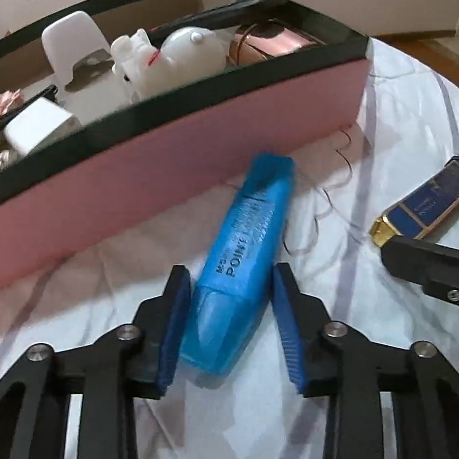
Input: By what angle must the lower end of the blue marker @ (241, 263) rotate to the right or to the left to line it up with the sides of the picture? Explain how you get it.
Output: Ends: lower (203, 370); upper (276, 153)
Result: Turn it right by 19°.
